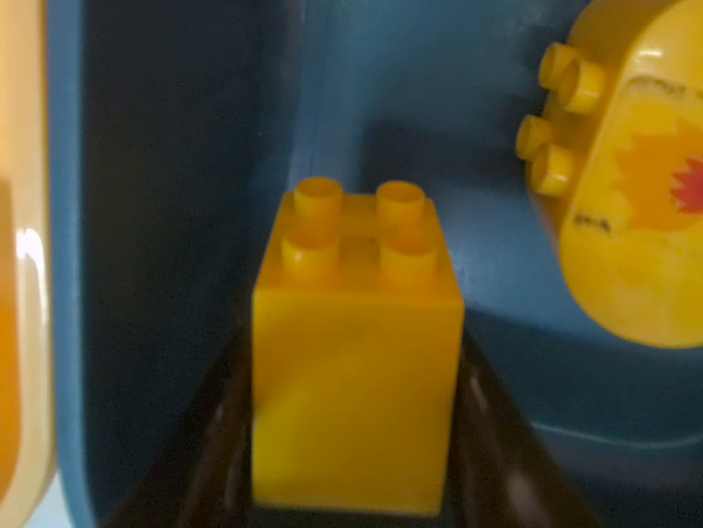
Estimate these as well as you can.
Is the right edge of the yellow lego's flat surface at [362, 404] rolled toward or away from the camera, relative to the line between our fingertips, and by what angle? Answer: 4 deg toward the camera
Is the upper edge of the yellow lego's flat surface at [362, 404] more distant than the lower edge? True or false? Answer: false
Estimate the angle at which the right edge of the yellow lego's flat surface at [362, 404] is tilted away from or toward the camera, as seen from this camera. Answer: 3 deg toward the camera
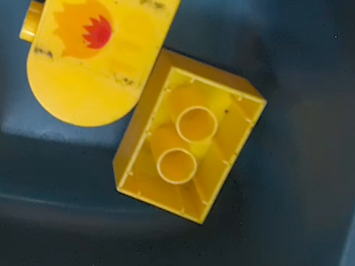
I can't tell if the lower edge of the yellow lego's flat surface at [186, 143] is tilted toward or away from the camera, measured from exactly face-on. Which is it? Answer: away from the camera
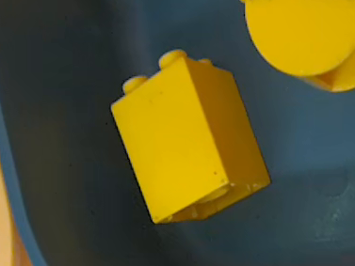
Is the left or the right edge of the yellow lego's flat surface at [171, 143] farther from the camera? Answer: the left edge
